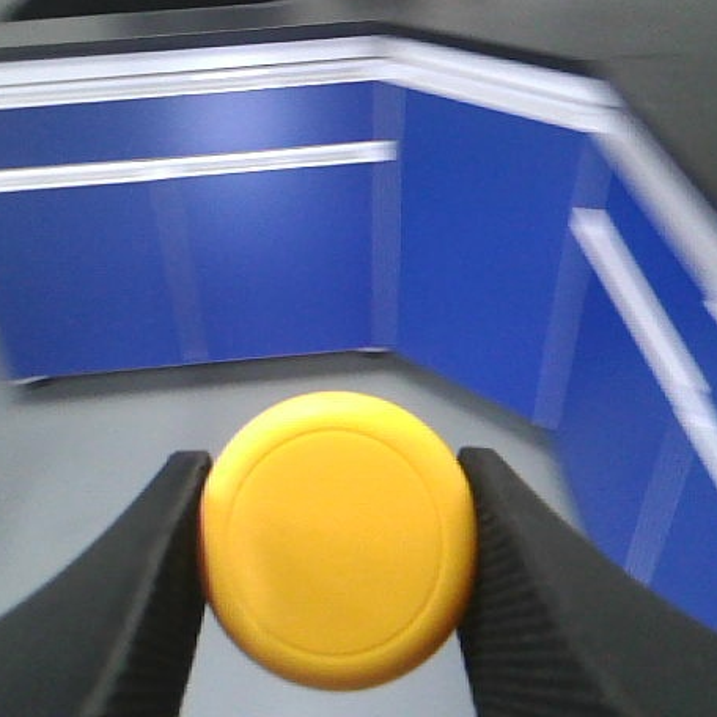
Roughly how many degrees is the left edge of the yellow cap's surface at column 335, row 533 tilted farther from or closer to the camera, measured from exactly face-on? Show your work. Normal (right, down, forward): (0.04, -0.24, -0.97)
Result: 1° closer
